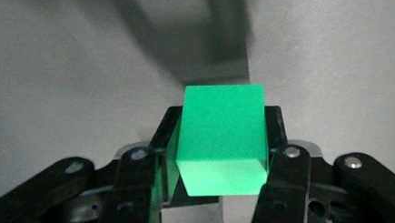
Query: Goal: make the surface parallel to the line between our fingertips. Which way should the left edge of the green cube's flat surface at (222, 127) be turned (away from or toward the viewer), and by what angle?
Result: turn it 1° away from the viewer
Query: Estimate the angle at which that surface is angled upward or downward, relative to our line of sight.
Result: 27° upward
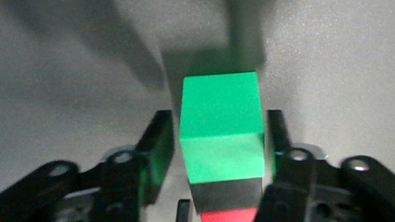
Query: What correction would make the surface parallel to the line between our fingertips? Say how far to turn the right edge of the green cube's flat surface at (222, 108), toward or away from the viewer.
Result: turn it 1° toward the viewer
